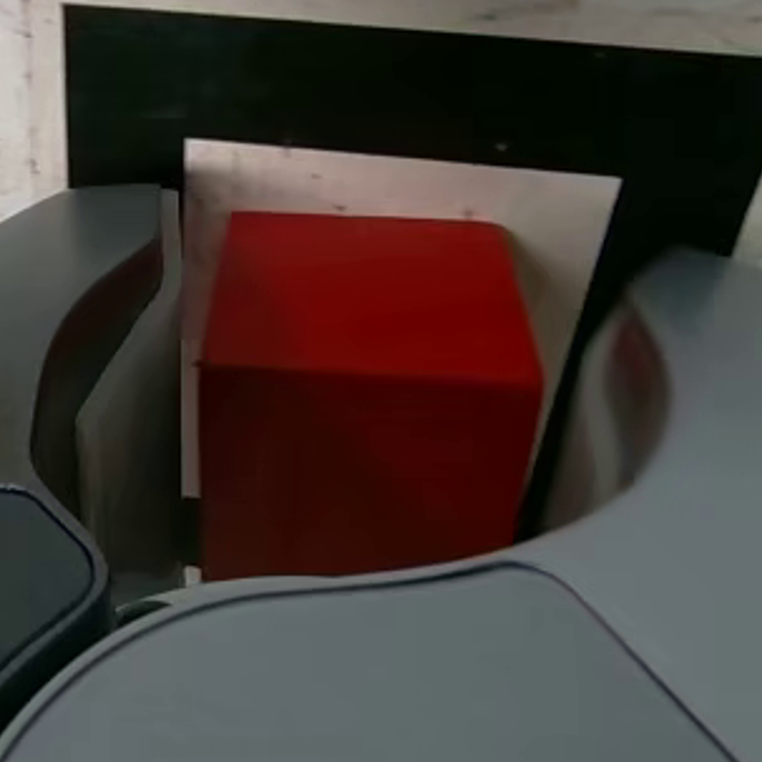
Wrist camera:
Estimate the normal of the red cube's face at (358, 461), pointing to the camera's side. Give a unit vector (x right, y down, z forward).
(0.05, 0.48, -0.88)

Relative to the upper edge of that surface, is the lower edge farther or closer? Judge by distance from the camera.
Farther.

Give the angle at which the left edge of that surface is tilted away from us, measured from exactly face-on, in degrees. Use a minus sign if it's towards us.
-2

